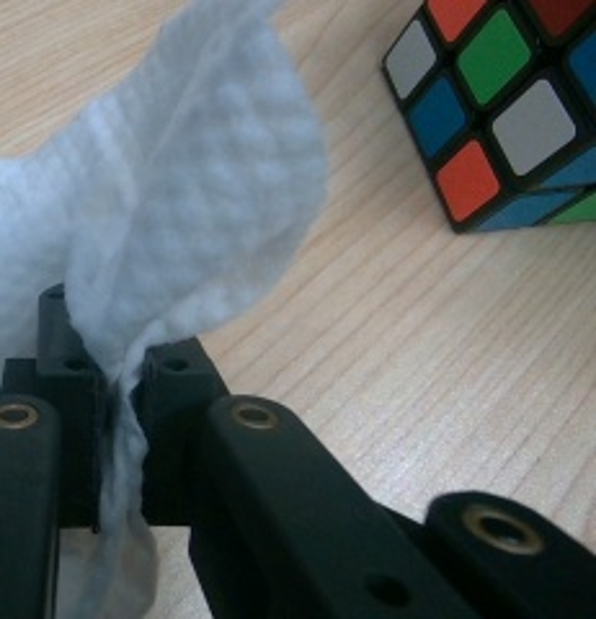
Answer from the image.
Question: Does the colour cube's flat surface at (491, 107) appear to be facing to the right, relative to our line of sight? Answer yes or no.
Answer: No

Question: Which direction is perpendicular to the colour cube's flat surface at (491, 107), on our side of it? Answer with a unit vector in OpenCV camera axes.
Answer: x=-0.87, y=0.12, z=-0.47

